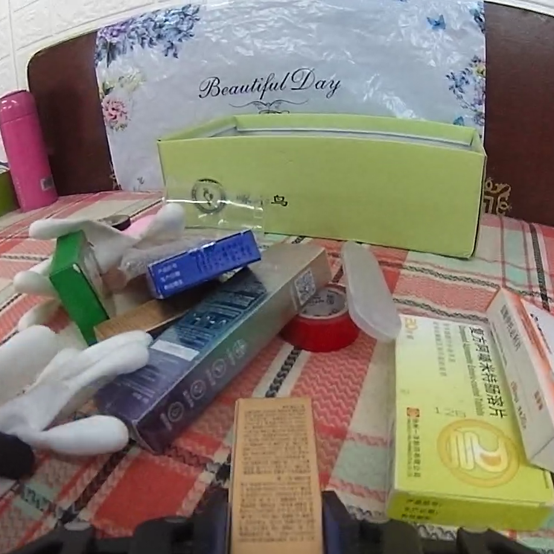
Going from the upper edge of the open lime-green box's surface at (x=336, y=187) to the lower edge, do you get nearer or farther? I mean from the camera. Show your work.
Normal (right, down, forward): x=-0.36, y=0.47, z=-0.81
Result: farther
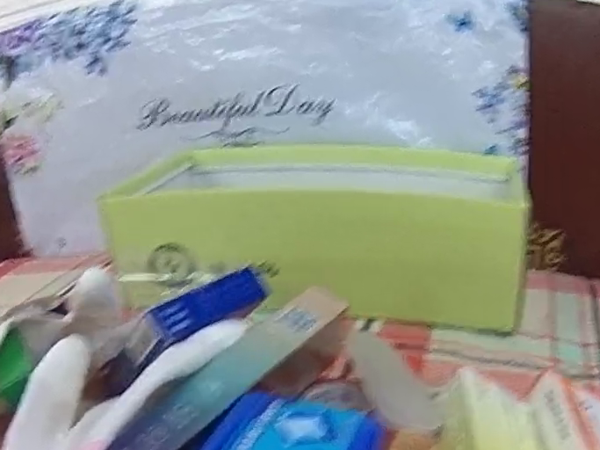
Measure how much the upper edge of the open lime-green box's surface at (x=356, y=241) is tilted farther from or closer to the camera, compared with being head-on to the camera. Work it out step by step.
Normal (right, down, forward): x=-0.25, y=0.32, z=-0.91
Result: 20 degrees closer to the camera
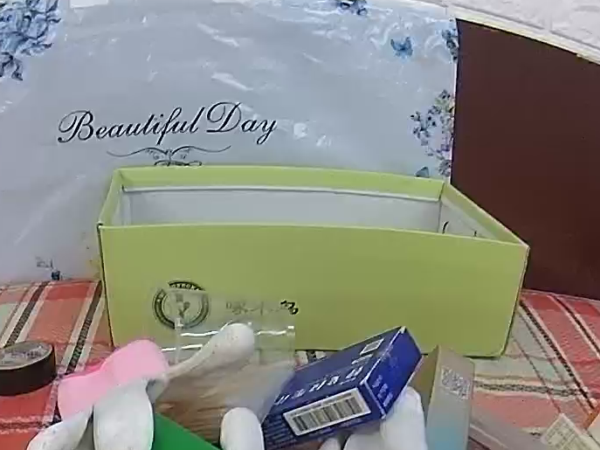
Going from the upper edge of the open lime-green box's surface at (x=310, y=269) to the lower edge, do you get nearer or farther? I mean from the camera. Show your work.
Normal (right, down, forward): x=0.16, y=0.33, z=-0.93
Result: farther
